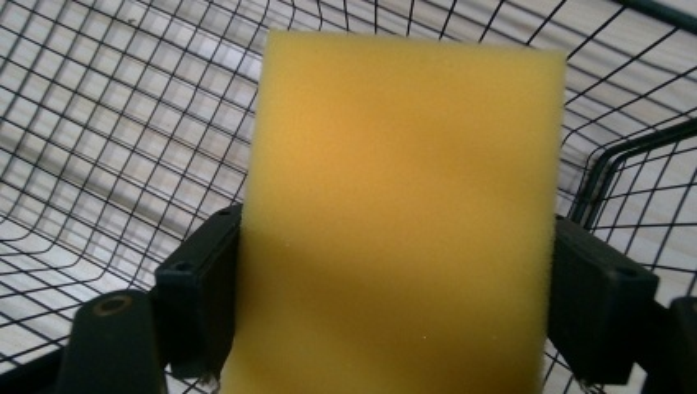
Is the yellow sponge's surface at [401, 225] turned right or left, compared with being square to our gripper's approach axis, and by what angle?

4° left

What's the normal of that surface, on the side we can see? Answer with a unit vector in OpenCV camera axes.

[-0.07, 0.01, -1.00]

